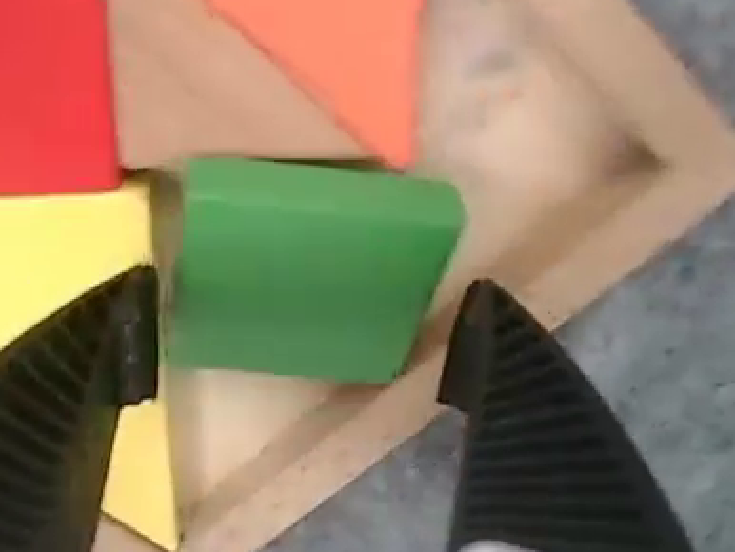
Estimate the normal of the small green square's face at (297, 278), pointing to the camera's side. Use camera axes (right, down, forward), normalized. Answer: x=0.15, y=0.61, z=-0.78
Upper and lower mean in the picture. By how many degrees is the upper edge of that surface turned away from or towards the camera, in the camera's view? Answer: 38 deg towards
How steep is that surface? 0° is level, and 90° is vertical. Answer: 6 deg
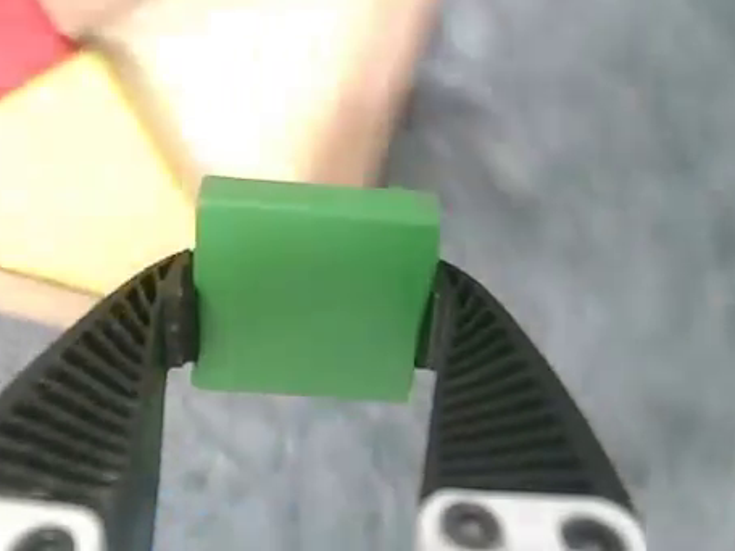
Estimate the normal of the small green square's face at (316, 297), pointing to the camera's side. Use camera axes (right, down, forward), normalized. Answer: x=0.08, y=0.49, z=-0.87
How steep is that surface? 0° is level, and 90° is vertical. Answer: 5 deg
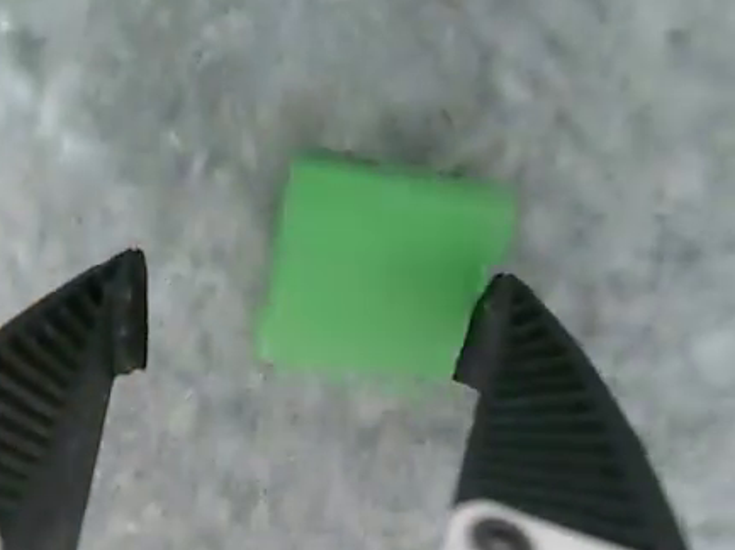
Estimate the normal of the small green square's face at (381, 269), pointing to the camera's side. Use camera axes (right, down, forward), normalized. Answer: x=0.10, y=0.43, z=-0.90
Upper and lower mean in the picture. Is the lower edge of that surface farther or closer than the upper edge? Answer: farther
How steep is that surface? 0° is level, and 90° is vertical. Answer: 4 deg
